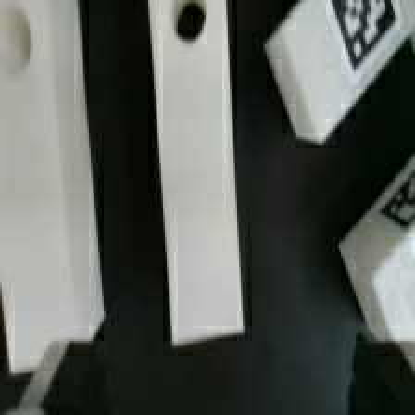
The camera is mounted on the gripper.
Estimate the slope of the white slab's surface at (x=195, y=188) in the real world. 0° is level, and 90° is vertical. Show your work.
Normal (right, down, forward): (-0.02, 0.09, -1.00)
Up: (-0.01, 0.11, -0.99)
Result: 1 degree.
